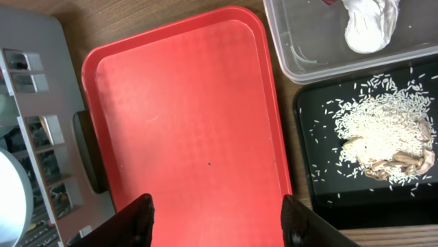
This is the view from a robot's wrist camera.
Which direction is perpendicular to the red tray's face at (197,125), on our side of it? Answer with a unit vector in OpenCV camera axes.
(-0.24, 0.16, -0.96)
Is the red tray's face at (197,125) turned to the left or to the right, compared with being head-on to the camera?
Left
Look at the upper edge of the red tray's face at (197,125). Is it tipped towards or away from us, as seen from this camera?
Towards
